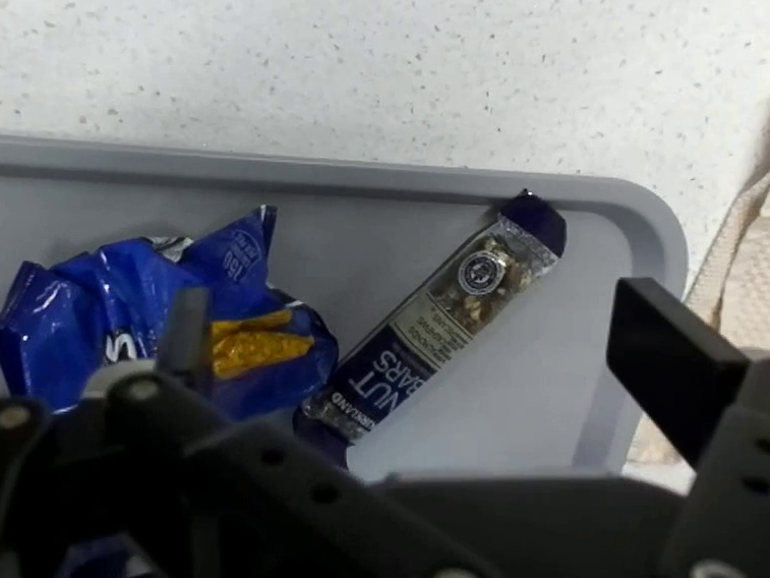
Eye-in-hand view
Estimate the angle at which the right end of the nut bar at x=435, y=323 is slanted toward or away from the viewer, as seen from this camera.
toward the viewer by 5°

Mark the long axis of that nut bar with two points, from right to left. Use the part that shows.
x=555, y=211 and x=319, y=432

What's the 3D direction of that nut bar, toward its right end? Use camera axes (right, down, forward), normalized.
(0.72, -0.69, -0.09)

